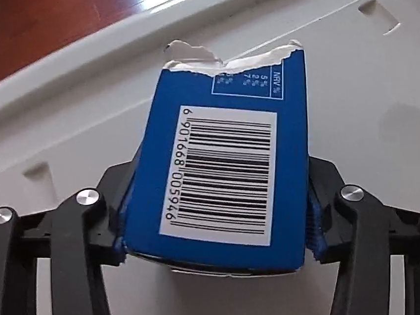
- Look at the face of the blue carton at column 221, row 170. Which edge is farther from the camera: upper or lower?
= Upper
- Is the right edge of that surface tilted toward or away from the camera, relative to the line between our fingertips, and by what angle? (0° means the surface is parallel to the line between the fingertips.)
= Toward by 2 degrees
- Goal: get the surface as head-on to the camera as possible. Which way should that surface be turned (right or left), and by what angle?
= Turn it right by 1 degree
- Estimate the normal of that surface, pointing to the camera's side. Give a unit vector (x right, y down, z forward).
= (-0.06, -0.32, -0.94)
